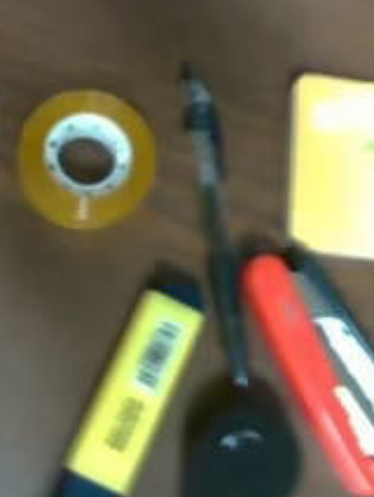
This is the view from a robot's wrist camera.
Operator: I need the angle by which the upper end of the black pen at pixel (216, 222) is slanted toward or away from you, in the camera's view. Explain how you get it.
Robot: Ends: upper (193, 62); lower (238, 387)
Axis, lower to upper (right, down, forward): (-0.13, -0.98, 0.12)
Result: away by 9 deg
